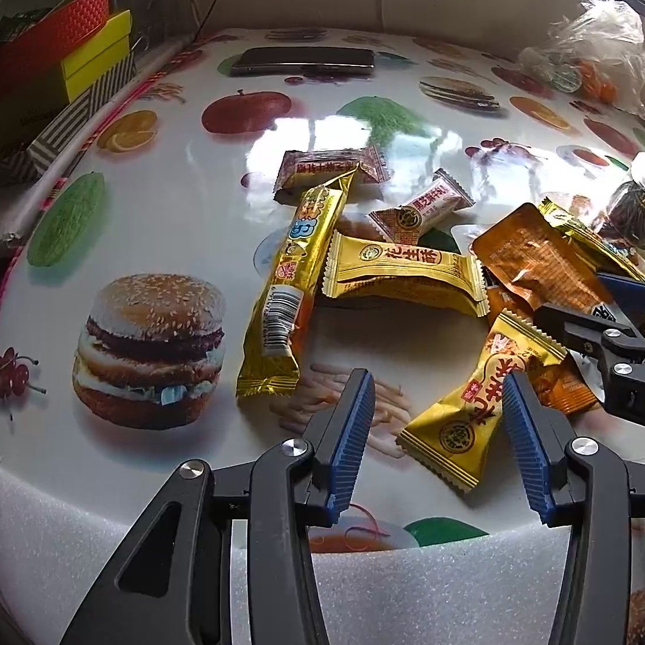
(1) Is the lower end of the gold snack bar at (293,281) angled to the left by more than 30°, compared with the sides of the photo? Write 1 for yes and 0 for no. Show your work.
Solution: Ends: lower (260,403); upper (337,163)
Result: 0
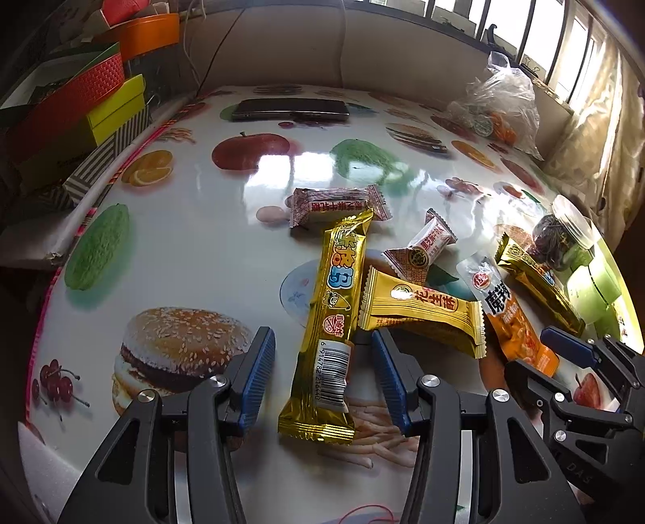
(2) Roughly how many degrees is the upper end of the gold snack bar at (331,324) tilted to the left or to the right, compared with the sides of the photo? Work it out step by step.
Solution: Ends: upper (350,206); lower (308,440)
Result: 10° right
